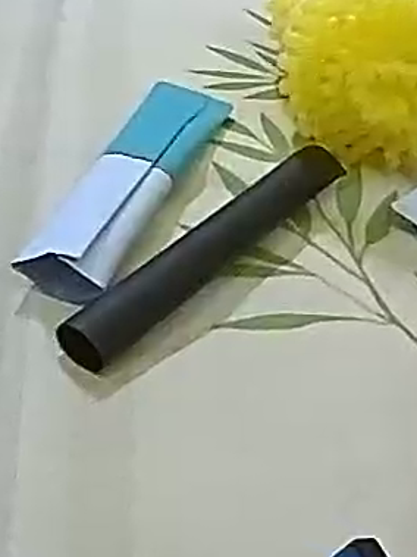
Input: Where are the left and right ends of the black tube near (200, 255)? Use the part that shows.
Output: (68, 357) and (332, 153)
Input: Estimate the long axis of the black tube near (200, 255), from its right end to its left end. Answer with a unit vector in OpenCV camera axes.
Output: x=-0.58, y=0.47, z=-0.66
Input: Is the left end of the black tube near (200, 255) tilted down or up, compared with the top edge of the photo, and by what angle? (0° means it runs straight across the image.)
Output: 38° down
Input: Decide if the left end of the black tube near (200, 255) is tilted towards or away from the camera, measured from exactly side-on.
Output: Towards
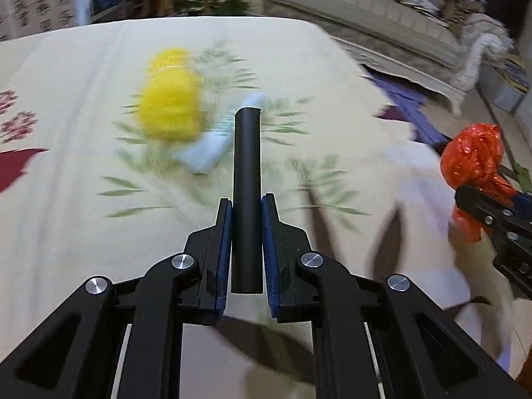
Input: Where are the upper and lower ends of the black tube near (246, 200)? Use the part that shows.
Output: (246, 107) and (246, 293)
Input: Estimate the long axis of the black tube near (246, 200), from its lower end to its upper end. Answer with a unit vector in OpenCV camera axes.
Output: x=-0.03, y=-0.93, z=0.38
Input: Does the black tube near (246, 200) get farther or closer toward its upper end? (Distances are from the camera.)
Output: Farther
